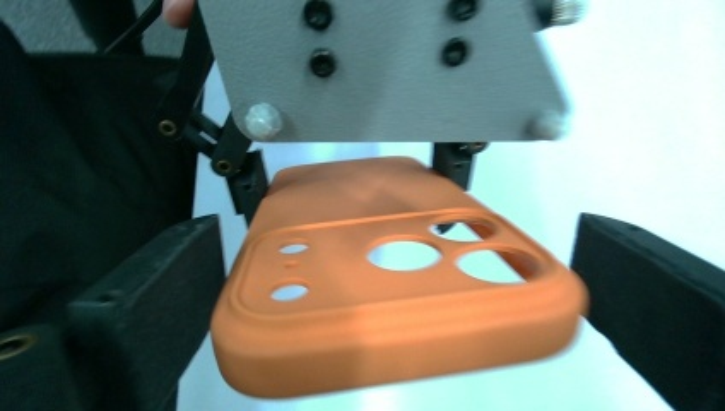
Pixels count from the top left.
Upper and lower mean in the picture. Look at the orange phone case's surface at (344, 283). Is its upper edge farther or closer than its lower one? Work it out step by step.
Normal (right, down, forward): [-0.06, -0.93, -0.35]
Result: farther

